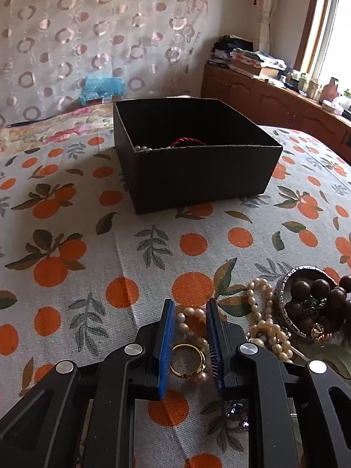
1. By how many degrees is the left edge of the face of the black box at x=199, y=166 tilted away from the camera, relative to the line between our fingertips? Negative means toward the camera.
-22
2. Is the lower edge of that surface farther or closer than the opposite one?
Farther.
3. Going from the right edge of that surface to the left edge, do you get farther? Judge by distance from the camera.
Nope.
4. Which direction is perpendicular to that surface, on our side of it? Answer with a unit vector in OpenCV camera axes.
x=0.34, y=0.74, z=-0.58
